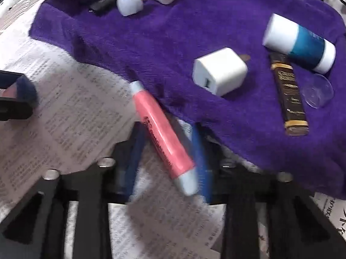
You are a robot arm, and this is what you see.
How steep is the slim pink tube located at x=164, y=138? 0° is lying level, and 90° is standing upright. 2 degrees
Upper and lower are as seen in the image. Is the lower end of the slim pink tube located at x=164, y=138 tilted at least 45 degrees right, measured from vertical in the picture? Nope
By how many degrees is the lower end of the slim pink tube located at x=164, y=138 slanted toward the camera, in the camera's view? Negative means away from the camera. 17
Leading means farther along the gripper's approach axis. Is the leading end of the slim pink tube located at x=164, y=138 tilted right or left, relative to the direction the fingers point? Left
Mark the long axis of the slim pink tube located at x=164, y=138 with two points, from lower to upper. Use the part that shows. x=196, y=192 and x=134, y=81
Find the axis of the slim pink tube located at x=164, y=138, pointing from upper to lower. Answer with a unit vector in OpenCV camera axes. x=0.48, y=0.83, z=-0.27
